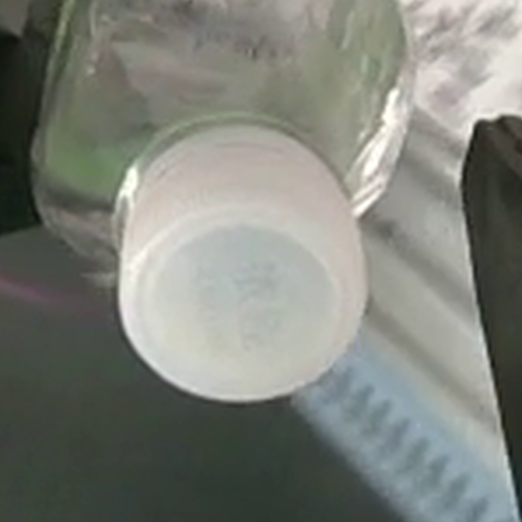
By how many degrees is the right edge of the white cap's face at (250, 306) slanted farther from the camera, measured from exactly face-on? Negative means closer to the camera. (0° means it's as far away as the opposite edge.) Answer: 2
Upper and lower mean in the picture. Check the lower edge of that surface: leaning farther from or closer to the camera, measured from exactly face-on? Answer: Farther.
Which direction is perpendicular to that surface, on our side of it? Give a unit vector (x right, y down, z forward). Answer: (0.04, 0.46, -0.89)
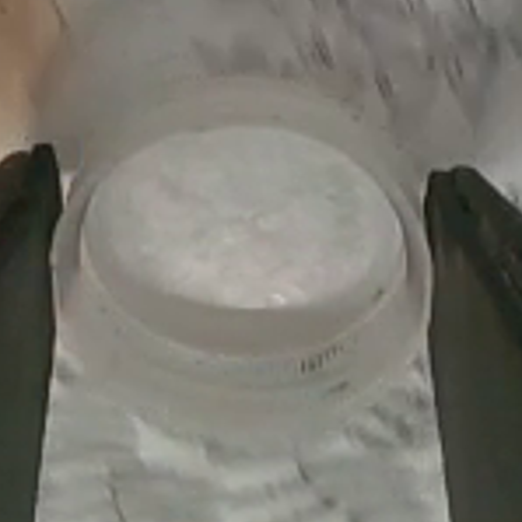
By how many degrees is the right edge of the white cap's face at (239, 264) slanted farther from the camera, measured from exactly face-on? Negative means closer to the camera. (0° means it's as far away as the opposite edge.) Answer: -5
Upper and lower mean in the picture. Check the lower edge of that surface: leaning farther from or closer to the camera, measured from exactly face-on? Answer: Farther.
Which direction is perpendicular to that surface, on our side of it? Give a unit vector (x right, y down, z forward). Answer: (-0.06, 0.61, -0.79)
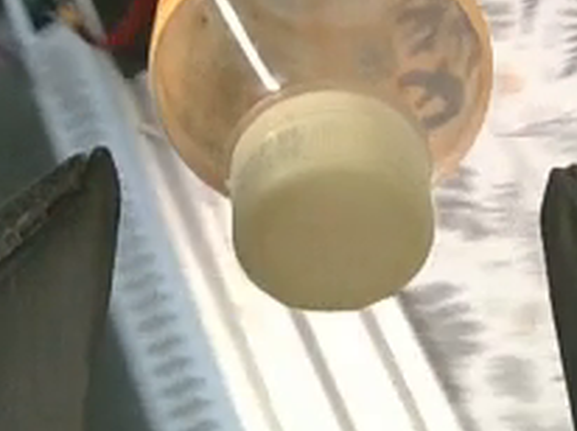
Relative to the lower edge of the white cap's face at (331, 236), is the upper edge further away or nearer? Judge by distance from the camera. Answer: Nearer.
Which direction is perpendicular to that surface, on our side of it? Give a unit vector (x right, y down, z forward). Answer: (-0.02, 0.51, -0.86)
